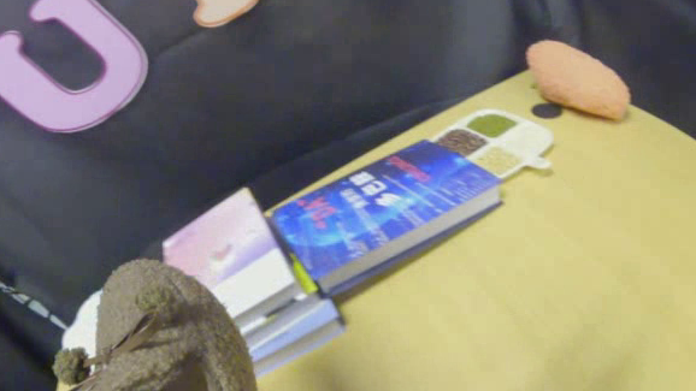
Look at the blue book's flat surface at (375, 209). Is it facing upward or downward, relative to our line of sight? up
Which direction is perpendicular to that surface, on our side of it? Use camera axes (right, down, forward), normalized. x=-0.26, y=-0.79, z=-0.56
